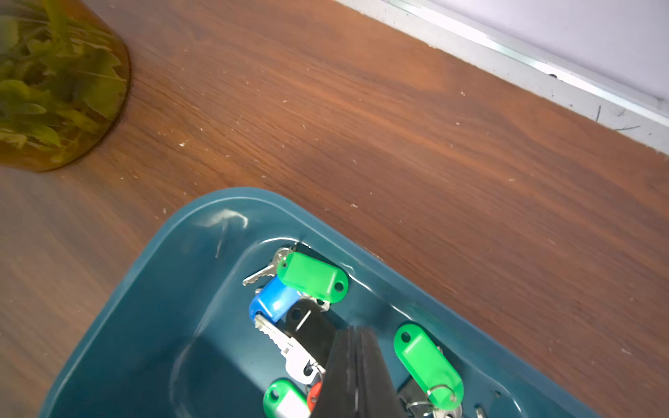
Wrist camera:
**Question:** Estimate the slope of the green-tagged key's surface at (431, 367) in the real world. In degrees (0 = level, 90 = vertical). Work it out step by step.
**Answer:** Normal (right, down, forward): (-0.08, -0.22, -0.97)
Up: (-0.10, -0.22, -0.97)
Result: 1°

